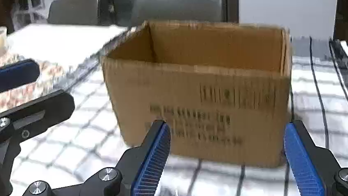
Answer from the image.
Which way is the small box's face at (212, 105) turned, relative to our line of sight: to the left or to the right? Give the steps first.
Normal (right, down, forward): x=-0.37, y=0.58, z=-0.72
Result: to the left
